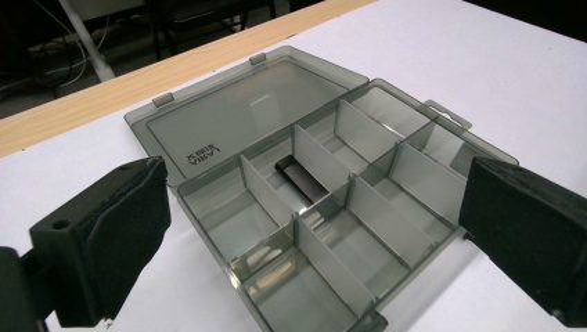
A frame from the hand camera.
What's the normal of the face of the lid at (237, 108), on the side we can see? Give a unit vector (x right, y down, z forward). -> [-0.01, -0.63, -0.77]
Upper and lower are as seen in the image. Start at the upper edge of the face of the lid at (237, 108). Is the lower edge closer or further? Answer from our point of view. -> Closer.
